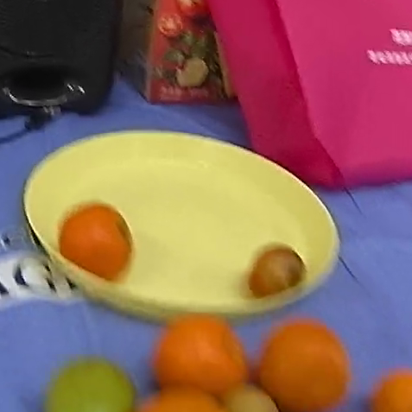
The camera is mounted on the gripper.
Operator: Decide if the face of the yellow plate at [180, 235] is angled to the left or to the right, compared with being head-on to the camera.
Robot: right
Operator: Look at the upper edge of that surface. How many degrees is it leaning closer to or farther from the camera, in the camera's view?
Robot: 56 degrees farther
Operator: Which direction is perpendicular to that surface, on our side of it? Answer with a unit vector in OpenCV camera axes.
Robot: [0.20, -0.84, -0.51]
